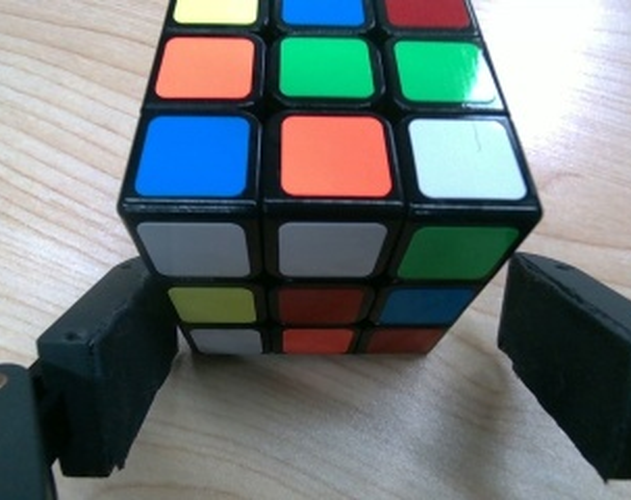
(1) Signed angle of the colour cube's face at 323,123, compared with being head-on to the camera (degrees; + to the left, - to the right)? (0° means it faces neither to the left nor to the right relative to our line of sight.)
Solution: -5
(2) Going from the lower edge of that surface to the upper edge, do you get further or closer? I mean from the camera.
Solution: further
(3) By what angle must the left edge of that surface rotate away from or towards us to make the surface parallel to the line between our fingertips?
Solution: 0 deg
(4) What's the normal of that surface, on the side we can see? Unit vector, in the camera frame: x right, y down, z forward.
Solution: x=0.05, y=-0.48, z=-0.88
